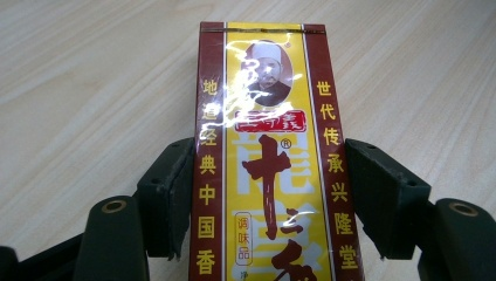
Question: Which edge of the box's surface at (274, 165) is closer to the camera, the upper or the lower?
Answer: the lower edge

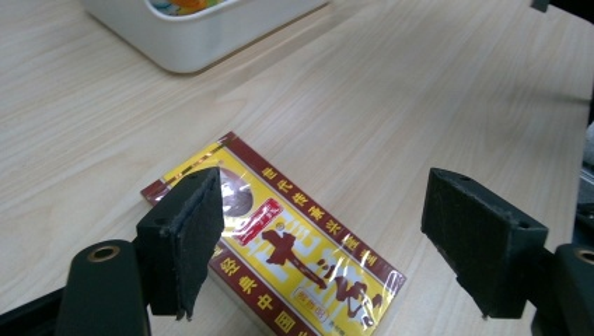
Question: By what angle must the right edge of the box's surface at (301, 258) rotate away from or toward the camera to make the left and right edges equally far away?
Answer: turn it toward the camera by 11°

